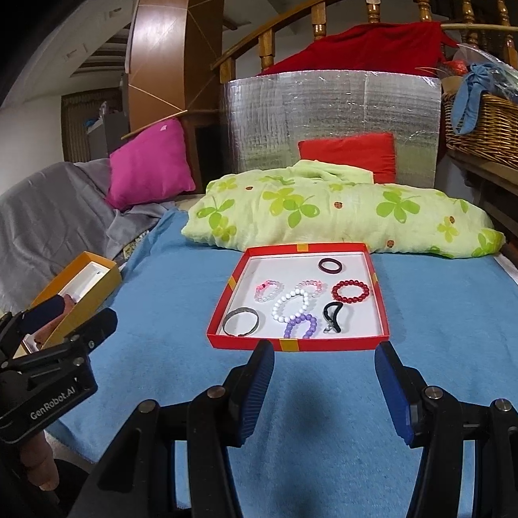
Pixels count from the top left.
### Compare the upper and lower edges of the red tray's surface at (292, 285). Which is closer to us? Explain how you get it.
Normal (right, down, forward): [-0.18, -0.85, -0.50]
Result: Lower.

